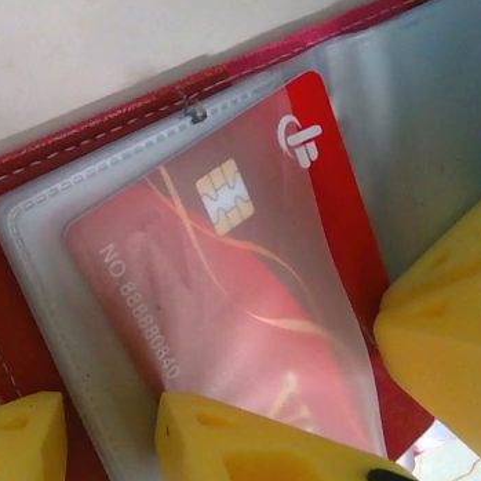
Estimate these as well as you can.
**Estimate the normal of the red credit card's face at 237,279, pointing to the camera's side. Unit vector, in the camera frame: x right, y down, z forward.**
[0.60, 0.14, -0.79]

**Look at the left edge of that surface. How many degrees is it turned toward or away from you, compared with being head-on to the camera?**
37 deg toward.

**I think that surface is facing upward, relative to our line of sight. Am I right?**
No.

